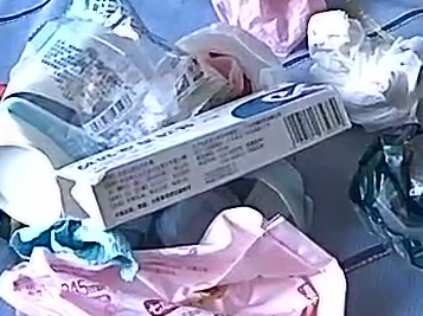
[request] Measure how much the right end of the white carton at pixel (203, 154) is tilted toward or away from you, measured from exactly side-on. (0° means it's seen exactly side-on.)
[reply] 30° away from me
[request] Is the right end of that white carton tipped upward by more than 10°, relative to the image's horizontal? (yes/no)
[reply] Yes
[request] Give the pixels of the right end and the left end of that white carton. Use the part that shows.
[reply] (342, 97) and (62, 207)
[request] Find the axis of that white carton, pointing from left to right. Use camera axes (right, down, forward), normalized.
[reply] [0.81, -0.33, 0.48]
